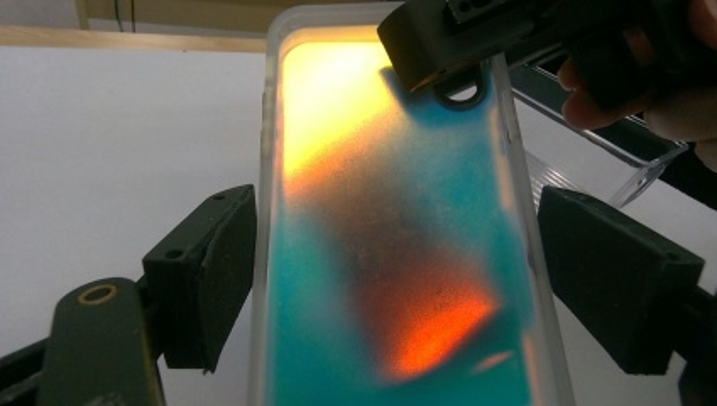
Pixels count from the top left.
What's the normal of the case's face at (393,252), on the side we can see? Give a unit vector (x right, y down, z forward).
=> x=-0.04, y=-0.33, z=-0.94
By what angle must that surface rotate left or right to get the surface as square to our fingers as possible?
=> Turn it 3 degrees right.
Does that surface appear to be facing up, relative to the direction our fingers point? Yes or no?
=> Yes.
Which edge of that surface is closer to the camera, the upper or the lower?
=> Lower.
